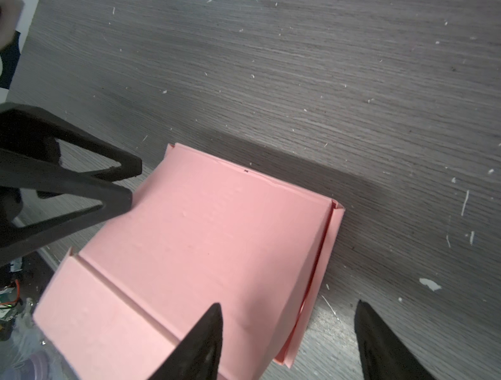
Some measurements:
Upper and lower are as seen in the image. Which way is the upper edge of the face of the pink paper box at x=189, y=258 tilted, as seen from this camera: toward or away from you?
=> Away.
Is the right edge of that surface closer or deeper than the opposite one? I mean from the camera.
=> Closer.
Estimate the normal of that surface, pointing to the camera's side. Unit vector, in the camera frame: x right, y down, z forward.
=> [-0.34, -0.45, -0.83]
